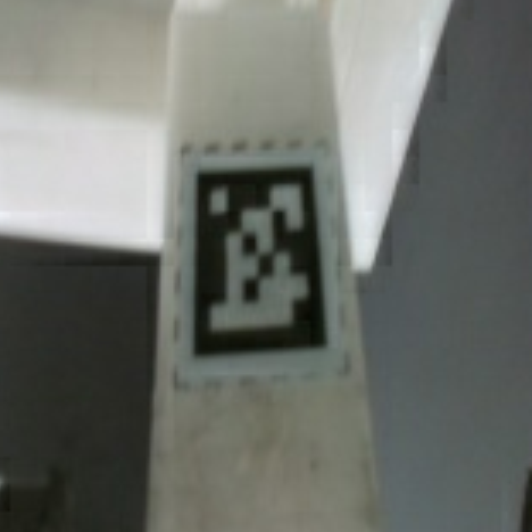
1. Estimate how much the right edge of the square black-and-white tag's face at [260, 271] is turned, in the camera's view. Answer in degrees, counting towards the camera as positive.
-2
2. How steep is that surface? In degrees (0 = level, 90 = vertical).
83°
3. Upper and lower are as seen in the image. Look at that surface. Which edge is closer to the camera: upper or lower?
The lower edge
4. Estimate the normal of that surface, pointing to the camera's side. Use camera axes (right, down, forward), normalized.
[0.03, -0.55, -0.83]
